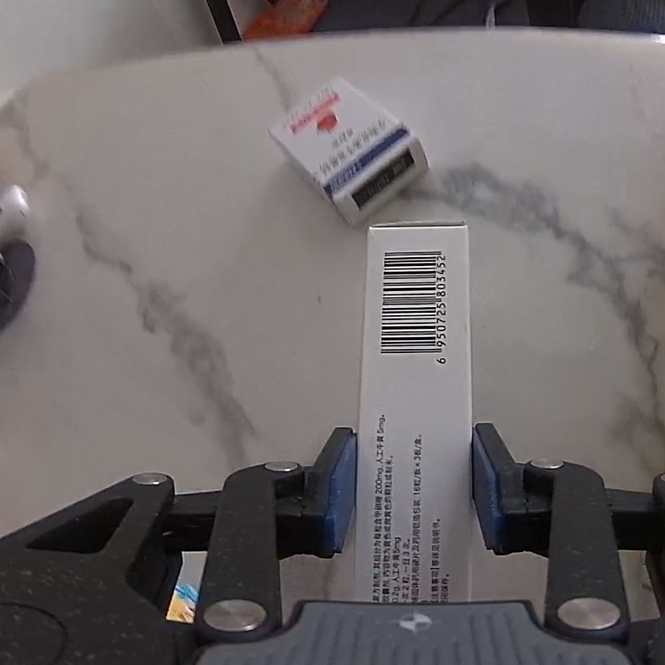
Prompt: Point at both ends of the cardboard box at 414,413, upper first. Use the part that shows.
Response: 421,222 and 407,603

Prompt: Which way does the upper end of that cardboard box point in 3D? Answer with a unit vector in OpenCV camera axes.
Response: x=0.08, y=-0.94, z=0.32

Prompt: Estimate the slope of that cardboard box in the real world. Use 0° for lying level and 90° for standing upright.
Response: 3°

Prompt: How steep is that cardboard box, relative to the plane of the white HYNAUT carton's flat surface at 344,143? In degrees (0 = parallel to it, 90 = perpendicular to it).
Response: 2°

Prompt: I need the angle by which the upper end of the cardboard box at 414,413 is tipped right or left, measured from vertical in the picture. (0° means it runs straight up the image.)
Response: right by 2°

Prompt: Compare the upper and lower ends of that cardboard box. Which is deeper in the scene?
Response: the upper end

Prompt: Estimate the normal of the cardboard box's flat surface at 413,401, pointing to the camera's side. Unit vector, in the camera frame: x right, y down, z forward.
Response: x=-0.19, y=-0.33, z=-0.93

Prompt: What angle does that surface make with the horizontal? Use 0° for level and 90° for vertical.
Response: 12°

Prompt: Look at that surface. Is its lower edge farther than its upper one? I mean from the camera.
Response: no

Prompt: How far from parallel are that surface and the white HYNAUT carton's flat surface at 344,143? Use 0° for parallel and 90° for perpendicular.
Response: 11°

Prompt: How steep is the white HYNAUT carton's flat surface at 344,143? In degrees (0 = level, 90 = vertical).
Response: 1°

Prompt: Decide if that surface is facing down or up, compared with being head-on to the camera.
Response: up

